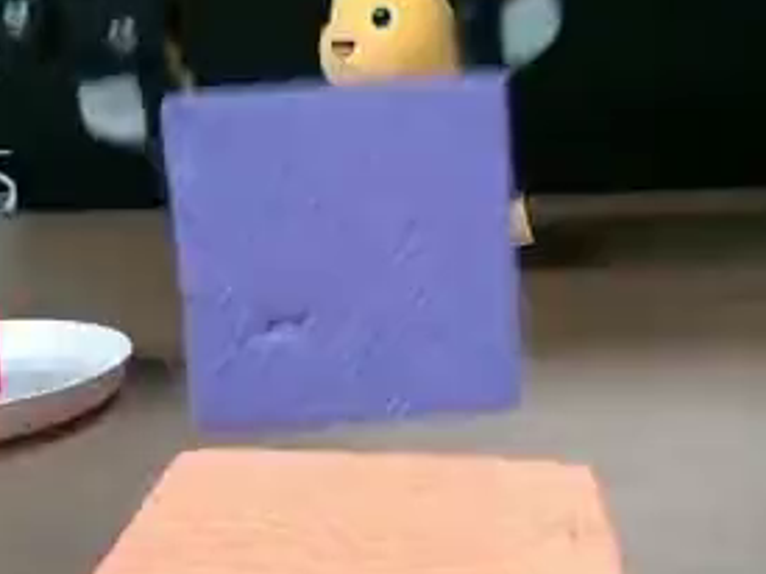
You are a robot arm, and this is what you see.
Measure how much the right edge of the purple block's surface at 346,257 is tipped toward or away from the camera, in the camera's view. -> 6° toward.
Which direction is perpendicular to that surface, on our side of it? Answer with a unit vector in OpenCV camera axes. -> [-0.06, 0.01, -1.00]
